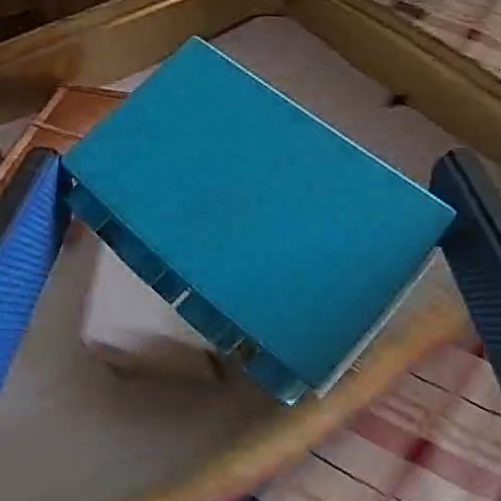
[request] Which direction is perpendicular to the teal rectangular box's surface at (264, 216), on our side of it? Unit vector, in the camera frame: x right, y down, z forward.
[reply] (-0.10, -0.28, -0.95)
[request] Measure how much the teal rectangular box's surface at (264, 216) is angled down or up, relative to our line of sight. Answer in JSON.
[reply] {"direction": "up", "degrees": 20}
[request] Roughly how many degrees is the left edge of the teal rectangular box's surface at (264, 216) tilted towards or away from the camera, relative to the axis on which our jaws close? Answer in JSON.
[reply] {"direction": "away", "degrees": 6}
